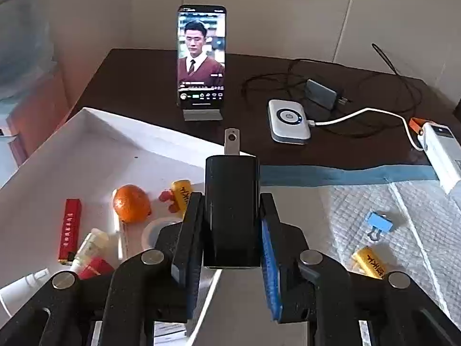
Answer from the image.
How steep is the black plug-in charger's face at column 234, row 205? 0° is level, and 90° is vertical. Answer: 27°
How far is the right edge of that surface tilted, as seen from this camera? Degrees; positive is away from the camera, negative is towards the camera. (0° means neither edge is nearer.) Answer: 5
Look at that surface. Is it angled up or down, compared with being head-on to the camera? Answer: Up
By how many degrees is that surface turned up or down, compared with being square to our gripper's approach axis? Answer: Up by 39°
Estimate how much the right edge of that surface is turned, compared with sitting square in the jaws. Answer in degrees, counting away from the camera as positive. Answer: 3
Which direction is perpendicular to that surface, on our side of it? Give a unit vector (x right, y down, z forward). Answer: x=0.07, y=-0.28, z=-0.96
